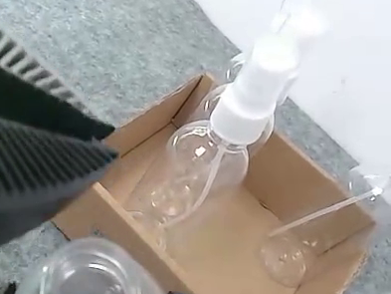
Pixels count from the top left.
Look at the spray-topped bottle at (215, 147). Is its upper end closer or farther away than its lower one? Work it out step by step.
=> Ends: upper (291, 44); lower (149, 237)
Axis, lower to upper (right, down, forward): x=0.39, y=-0.60, z=-0.70
Result: closer
